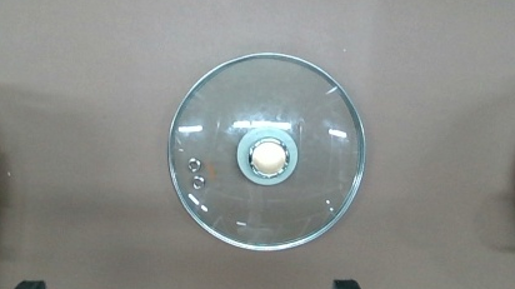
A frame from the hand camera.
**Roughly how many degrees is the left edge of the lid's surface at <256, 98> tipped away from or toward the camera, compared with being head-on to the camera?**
3° toward

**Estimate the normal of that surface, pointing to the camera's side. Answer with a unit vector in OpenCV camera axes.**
[0.06, 0.07, -1.00]

